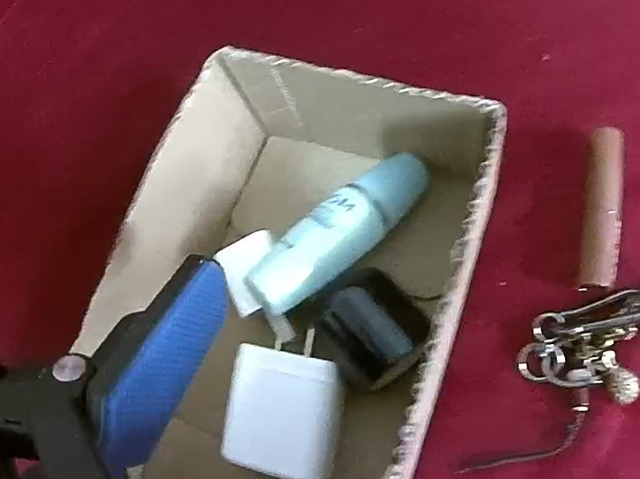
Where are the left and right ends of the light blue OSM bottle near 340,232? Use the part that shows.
258,301 and 421,161
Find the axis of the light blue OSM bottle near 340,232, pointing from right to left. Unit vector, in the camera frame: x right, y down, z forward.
(-0.73, 0.62, -0.29)
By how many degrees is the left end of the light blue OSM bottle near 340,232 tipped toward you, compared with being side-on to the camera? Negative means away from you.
20
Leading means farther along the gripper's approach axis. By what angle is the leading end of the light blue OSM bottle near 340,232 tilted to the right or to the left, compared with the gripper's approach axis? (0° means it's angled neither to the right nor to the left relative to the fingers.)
42 degrees to the right
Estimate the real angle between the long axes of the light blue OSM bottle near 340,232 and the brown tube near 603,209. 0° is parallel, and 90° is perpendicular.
34 degrees
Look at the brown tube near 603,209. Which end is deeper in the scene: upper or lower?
the upper end
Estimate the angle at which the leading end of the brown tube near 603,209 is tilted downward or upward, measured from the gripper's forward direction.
47 degrees upward
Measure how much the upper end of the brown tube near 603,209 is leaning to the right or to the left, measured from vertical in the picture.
4 degrees to the right
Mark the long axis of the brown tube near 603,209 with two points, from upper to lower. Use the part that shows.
607,127 and 597,290
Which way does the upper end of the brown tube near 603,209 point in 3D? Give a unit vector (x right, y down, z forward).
(0.25, -0.95, 0.19)
